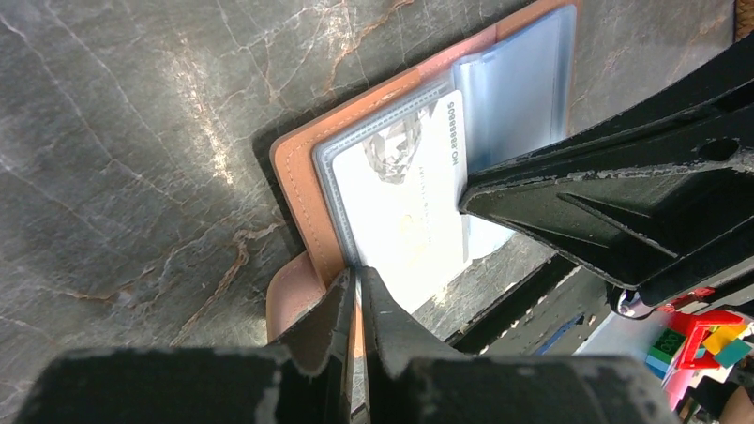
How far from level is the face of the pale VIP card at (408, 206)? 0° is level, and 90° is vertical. 3 degrees
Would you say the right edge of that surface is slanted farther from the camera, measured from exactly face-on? Yep
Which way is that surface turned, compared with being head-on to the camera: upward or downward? Down
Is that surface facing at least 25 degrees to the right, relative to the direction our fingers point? Yep
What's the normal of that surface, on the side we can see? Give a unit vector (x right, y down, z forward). x=0.61, y=0.36, z=-0.71
